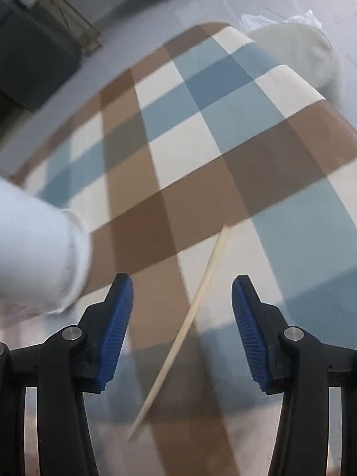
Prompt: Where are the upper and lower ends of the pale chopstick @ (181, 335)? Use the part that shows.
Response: (228, 226) and (128, 439)

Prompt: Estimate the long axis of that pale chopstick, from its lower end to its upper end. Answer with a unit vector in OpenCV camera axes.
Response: (0.40, -0.92, 0.07)

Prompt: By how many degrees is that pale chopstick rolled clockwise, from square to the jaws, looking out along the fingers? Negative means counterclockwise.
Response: 25

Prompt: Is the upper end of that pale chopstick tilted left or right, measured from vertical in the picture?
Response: right

